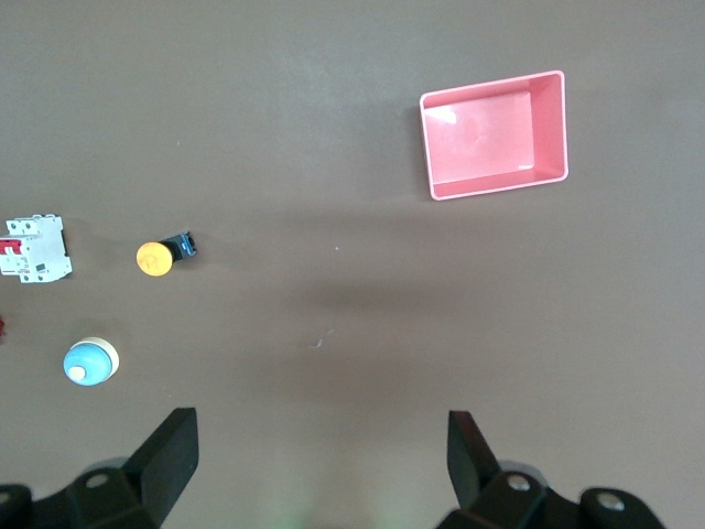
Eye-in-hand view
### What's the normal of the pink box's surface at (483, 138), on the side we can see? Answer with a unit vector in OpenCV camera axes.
x=-0.02, y=0.27, z=-0.96

